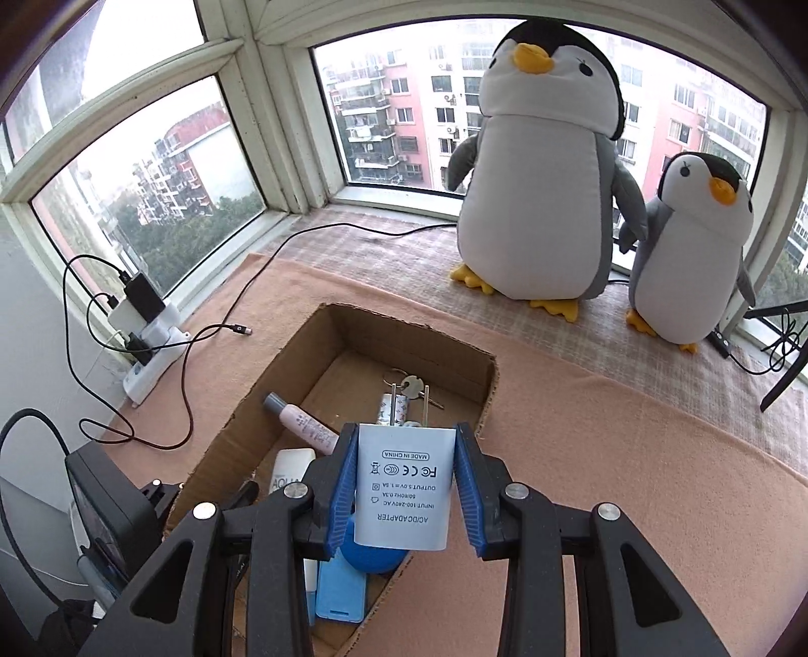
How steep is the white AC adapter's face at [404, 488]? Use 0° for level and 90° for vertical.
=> 23°
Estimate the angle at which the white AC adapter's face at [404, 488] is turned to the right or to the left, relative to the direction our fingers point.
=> 4° left
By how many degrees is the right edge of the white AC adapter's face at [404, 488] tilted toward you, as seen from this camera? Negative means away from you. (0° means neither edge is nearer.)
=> 4
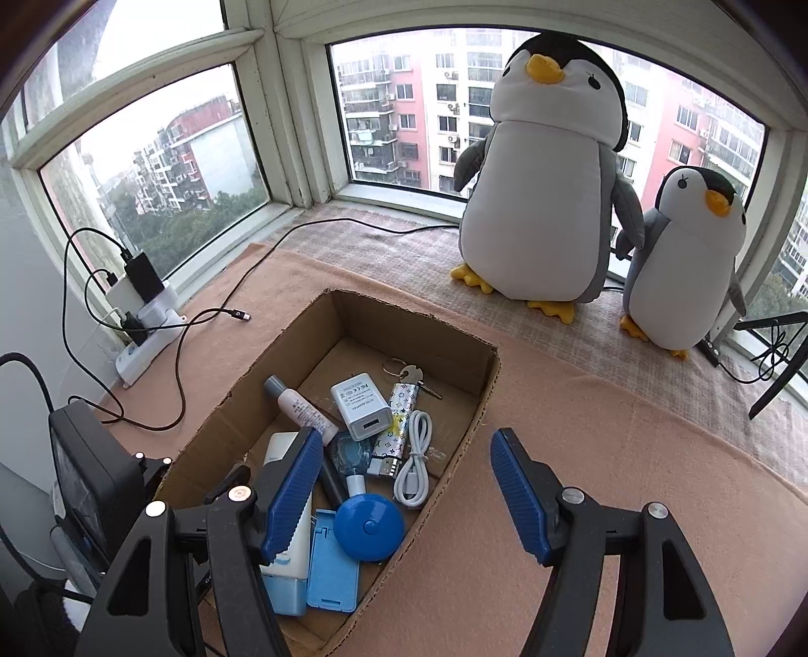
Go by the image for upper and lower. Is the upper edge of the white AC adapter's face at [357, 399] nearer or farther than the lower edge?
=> Farther
